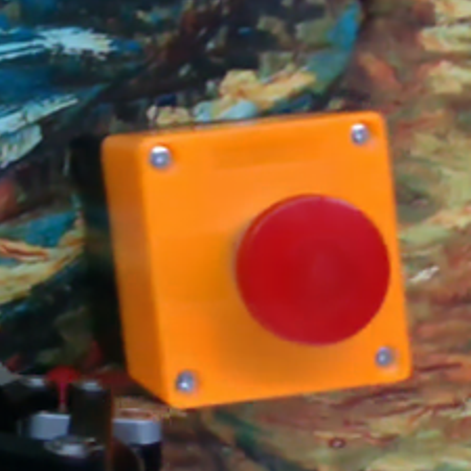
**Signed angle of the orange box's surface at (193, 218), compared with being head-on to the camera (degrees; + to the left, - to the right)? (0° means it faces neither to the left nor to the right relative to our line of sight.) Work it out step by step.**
Normal (right, down, forward): [0.42, 0.09, -0.90]
Result: -23

